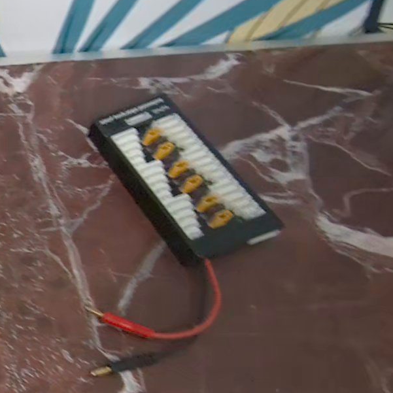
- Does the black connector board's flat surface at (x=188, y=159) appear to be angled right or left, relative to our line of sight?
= Right
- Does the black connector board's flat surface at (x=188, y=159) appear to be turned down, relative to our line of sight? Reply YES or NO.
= NO
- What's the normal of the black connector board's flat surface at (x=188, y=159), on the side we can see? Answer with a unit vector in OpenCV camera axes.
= (0.37, -0.53, -0.77)
